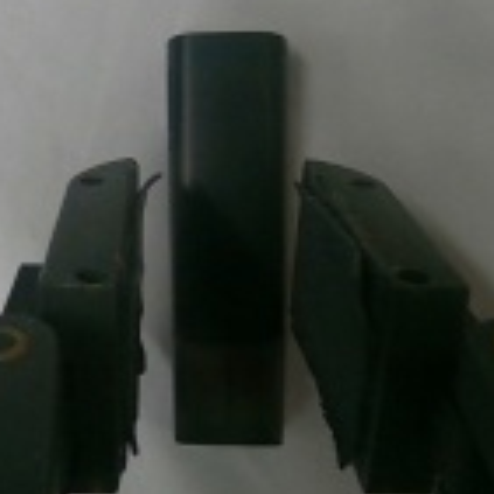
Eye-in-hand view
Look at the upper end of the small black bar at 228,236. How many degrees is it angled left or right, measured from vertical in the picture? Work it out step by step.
Ends: upper 227,32; lower 228,444
Result: 0°
